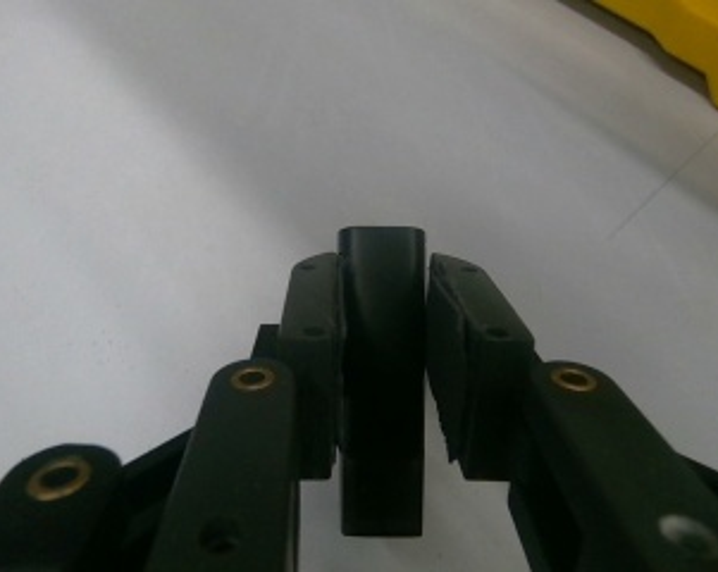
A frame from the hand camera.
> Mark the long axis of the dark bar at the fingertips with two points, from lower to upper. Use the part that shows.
(x=385, y=536) and (x=380, y=227)
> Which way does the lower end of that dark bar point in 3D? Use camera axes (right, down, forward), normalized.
x=0.01, y=1.00, z=-0.05
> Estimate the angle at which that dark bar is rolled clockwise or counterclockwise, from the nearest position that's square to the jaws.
Counterclockwise by 1 deg
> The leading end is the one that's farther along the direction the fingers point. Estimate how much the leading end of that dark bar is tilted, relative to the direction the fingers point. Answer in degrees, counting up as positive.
69
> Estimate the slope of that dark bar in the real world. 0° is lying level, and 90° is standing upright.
24 deg
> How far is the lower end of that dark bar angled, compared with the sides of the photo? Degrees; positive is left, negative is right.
-1
